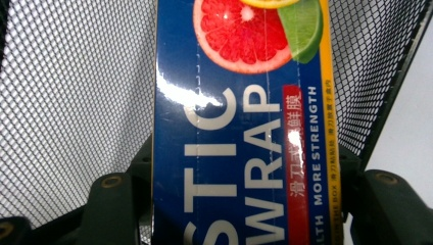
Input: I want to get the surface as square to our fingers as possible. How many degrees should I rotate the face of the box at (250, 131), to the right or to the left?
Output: turn it to the right by 4 degrees
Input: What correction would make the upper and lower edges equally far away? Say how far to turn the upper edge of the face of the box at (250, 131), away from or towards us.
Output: turn it towards us by 2 degrees
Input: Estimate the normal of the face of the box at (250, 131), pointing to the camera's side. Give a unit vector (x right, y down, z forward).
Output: (-0.06, -0.06, -1.00)
